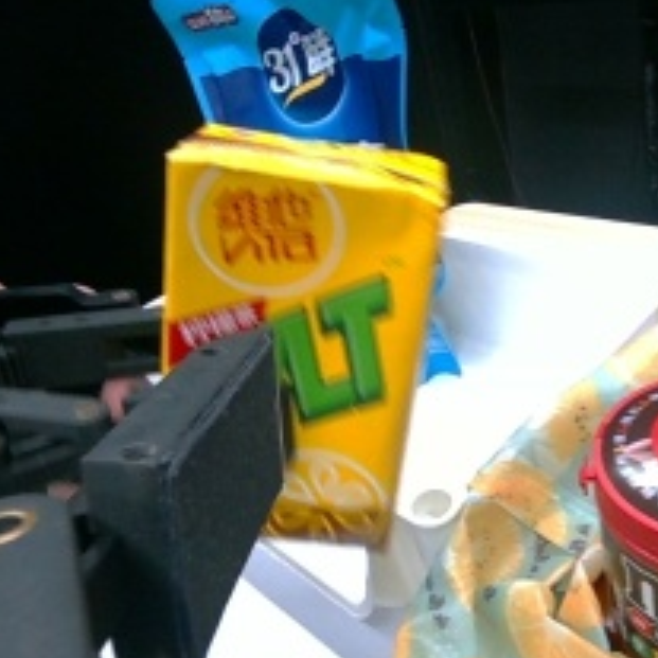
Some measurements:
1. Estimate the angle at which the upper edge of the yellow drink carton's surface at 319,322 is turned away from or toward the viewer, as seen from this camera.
Toward the viewer by 18 degrees
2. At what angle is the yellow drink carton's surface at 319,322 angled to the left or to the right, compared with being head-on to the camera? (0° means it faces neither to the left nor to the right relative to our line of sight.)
To the left by 12 degrees
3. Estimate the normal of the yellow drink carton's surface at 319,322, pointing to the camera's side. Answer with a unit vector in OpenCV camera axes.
(-0.19, 0.32, -0.93)
